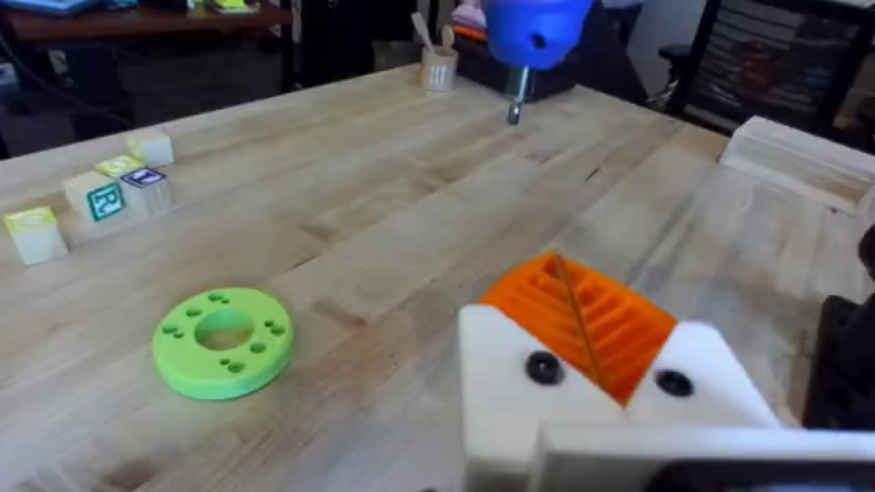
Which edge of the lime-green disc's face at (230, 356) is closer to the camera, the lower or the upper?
Lower.
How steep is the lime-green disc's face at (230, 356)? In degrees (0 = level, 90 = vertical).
1 deg.
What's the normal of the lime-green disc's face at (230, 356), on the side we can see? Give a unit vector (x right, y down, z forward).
(0.13, -0.80, -0.59)
